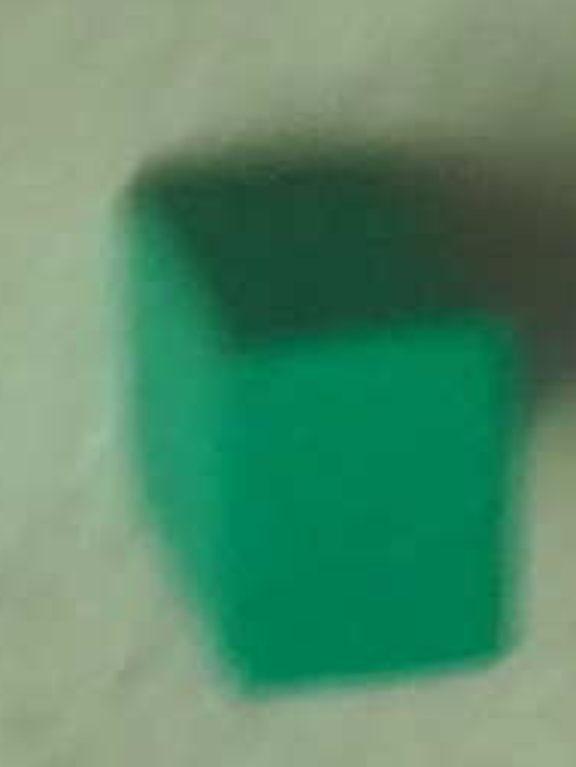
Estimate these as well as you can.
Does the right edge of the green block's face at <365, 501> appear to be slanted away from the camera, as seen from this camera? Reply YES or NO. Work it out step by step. Normal (right, down, forward): x=0.19, y=0.41, z=-0.89
Result: YES
